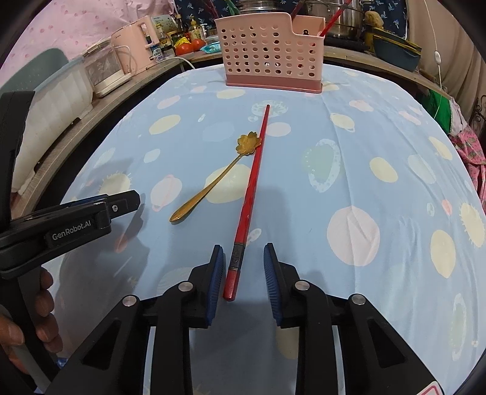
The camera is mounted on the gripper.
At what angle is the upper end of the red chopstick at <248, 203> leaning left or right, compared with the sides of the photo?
Right by 12 deg.

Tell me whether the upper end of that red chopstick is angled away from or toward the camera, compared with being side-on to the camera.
Away.

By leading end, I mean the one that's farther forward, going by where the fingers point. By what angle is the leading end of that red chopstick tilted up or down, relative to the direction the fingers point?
Up by 42 deg.

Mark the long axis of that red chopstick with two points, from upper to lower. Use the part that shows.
<268, 104> and <227, 301>

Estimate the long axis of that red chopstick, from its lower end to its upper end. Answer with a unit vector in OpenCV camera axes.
[0.19, -0.80, 0.57]

